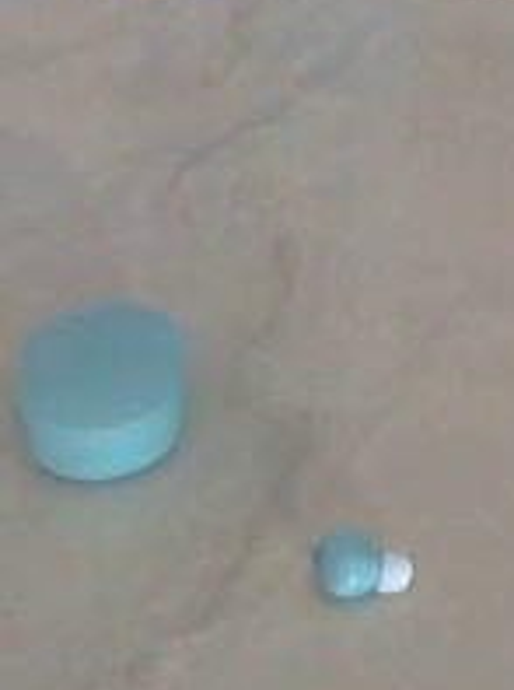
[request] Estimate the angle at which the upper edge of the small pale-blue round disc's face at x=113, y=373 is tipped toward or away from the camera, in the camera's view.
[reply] away from the camera by 47 degrees
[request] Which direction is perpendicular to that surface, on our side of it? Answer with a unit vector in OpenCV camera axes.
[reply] [-0.01, -0.74, -0.67]
